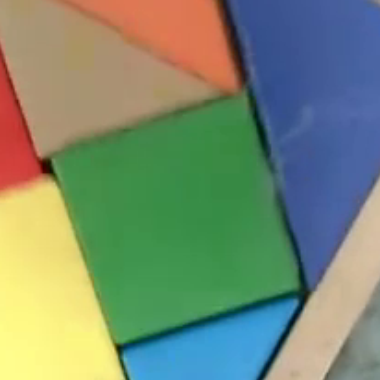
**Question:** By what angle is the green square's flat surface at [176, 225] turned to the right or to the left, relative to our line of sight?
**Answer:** 1 deg to the left

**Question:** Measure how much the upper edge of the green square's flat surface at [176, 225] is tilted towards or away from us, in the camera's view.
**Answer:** 9 deg towards us

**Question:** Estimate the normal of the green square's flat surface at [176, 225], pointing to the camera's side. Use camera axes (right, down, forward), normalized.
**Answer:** x=0.00, y=0.11, z=-0.99

